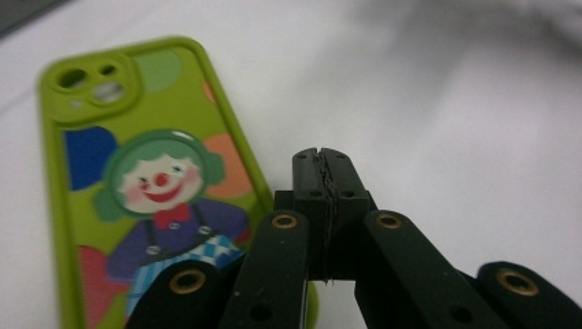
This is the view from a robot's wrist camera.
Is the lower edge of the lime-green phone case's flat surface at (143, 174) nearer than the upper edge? yes
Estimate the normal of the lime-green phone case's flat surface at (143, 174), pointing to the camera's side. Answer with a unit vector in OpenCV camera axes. x=0.11, y=-0.49, z=-0.87
